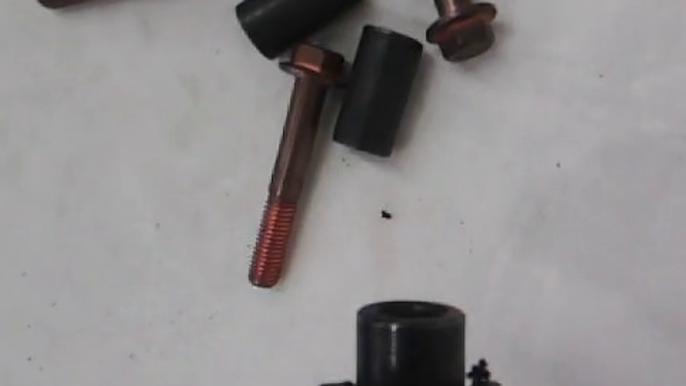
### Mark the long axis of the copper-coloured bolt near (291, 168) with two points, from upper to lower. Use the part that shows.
(320, 47) and (262, 287)

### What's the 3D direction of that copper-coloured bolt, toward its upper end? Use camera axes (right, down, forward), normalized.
x=0.25, y=-0.95, z=-0.17

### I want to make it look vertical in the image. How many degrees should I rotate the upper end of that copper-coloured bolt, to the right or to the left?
turn it left by 14 deg

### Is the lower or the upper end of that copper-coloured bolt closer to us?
upper

